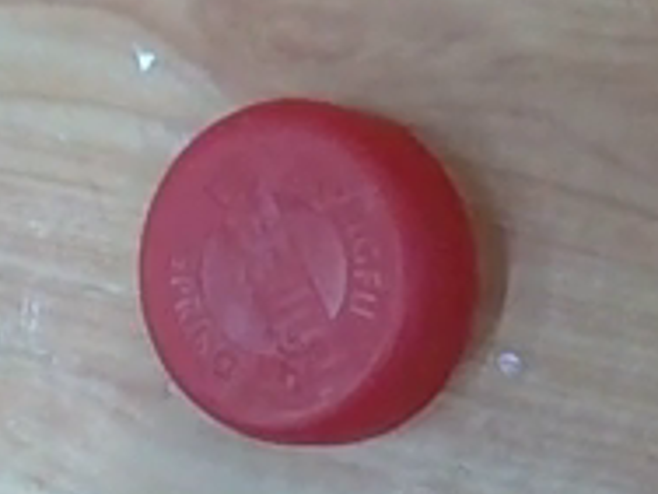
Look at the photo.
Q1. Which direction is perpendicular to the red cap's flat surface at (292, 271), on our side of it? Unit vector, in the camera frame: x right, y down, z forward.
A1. [-0.36, -0.06, -0.93]

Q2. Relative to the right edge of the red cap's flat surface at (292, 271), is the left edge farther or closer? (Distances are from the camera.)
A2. farther

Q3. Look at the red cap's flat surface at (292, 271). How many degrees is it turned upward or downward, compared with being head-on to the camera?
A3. 3° up

